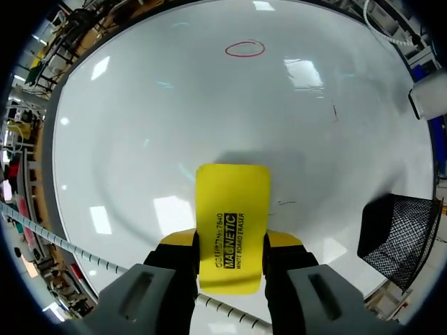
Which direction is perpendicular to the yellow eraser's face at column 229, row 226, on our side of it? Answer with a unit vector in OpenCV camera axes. (-0.06, -0.09, -0.99)
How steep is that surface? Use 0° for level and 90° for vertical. 4°.
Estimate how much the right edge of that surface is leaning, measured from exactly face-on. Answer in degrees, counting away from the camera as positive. -1
